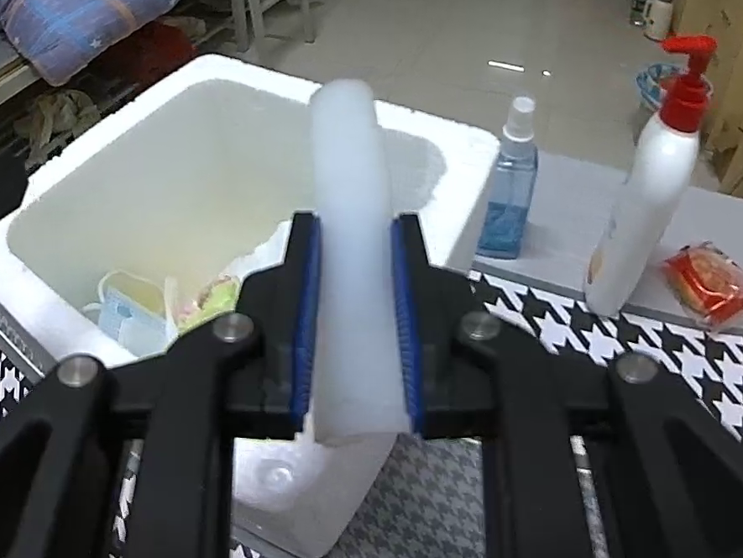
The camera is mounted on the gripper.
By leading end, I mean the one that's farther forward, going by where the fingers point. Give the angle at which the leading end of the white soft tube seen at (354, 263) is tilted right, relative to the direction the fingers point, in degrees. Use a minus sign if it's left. -2
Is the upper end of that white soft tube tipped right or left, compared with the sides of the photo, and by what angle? left by 2°
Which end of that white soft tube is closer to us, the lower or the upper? the lower end
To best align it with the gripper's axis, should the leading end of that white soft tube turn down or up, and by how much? turn it down by 28°
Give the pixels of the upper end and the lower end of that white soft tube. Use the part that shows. (347, 80) and (362, 443)
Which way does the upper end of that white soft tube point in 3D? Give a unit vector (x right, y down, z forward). [-0.05, -0.89, 0.45]
